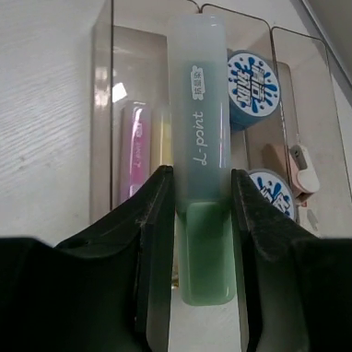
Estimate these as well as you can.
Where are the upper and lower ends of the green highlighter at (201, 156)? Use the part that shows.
(195, 14) and (207, 305)
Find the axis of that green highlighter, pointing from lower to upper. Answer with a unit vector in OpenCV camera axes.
[-0.05, -0.99, -0.10]
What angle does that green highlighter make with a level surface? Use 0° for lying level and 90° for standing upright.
14 degrees
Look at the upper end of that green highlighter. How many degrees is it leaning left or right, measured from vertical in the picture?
2 degrees left
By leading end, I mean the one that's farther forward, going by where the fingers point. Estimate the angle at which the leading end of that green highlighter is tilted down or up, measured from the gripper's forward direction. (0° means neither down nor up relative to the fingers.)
39 degrees up
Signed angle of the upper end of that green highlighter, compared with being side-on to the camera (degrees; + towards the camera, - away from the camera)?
3
